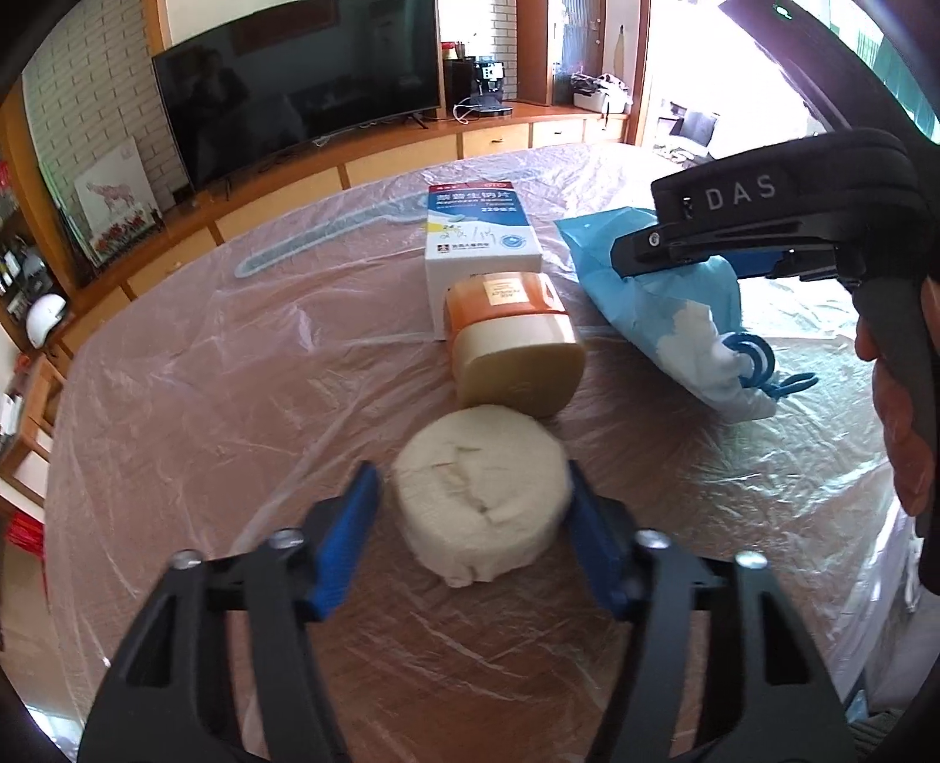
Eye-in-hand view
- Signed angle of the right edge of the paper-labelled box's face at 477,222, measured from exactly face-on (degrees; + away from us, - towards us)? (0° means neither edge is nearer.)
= -3
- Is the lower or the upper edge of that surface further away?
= The upper edge
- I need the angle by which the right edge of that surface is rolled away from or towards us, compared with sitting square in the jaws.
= 3 degrees towards us
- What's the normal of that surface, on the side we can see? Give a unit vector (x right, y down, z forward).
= x=-0.03, y=-0.58, z=-0.82
